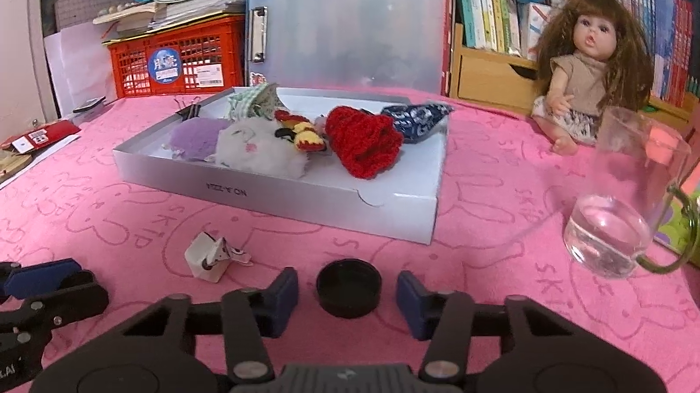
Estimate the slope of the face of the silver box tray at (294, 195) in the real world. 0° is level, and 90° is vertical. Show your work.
Normal (right, down, forward): (-0.29, 0.53, -0.80)
Up: (0.00, -0.84, -0.55)
Result: 89 degrees
